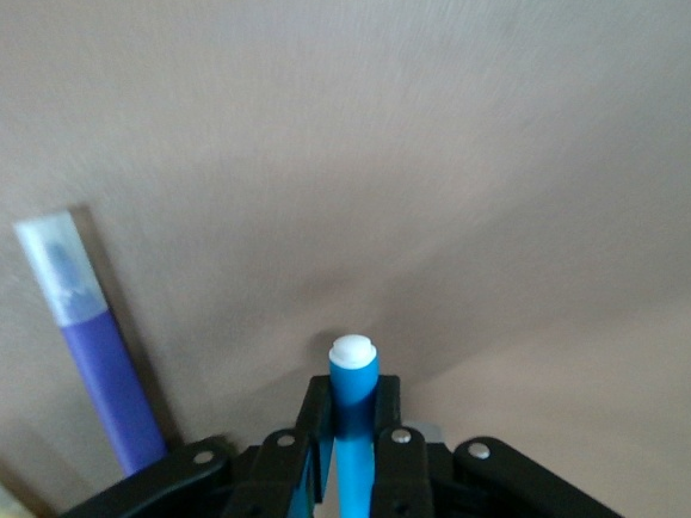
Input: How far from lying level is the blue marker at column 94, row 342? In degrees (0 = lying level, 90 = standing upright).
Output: 3 degrees
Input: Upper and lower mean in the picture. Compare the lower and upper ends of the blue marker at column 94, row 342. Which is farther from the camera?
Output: lower
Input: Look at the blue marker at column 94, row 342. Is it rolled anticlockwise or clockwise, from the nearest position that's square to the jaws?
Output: anticlockwise
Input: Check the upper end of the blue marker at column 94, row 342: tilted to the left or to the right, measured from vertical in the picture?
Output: left
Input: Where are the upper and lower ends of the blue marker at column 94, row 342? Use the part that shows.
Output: column 42, row 216 and column 146, row 466
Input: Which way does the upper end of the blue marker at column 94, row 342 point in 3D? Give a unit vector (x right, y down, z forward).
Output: [-0.27, -0.94, -0.23]
